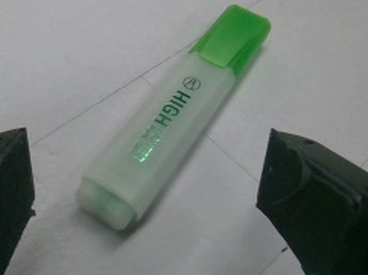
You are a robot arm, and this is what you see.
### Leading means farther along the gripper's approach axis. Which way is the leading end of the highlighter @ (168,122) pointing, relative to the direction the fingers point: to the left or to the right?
Right.

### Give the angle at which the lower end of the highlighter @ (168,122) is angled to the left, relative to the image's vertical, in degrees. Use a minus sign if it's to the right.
36

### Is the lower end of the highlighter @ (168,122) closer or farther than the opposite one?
Closer.

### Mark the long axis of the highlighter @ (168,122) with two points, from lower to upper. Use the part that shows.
(97,220) and (253,8)

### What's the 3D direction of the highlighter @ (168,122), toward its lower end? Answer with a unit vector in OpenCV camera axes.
(-0.46, 0.68, -0.57)

